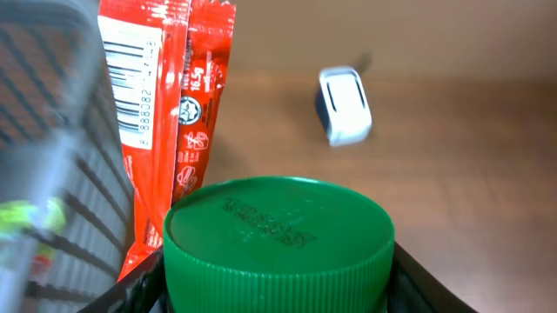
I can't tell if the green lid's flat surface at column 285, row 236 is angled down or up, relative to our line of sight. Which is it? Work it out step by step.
Normal (right, down, forward): x=0.03, y=-0.97, z=-0.25
Result: up
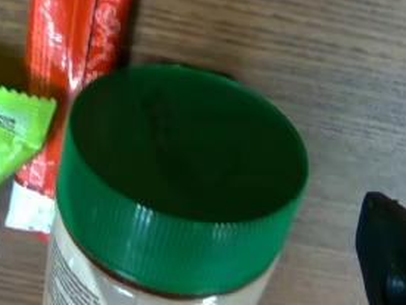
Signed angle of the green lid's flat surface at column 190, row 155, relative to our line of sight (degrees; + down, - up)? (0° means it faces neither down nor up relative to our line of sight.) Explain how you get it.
Normal (right, down, forward): x=0.20, y=-0.72, z=-0.66
Result: -47
